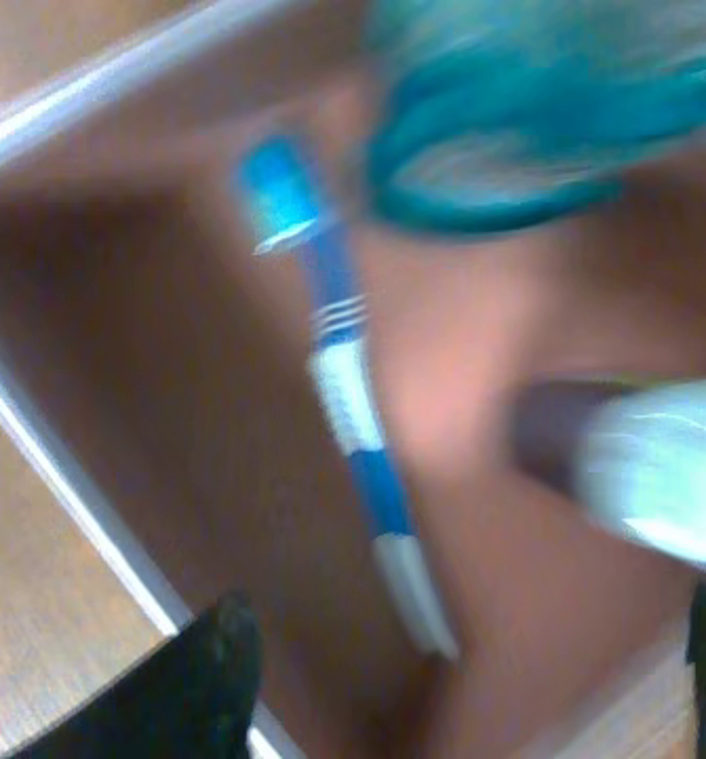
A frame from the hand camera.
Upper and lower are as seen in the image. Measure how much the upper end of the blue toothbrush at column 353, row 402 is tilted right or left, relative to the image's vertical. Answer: 16° left
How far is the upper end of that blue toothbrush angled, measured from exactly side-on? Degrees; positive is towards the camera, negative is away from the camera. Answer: 5
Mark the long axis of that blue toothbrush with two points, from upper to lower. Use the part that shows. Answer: column 279, row 135 and column 429, row 668
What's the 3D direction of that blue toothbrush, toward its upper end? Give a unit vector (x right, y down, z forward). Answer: [-0.27, -0.96, -0.05]
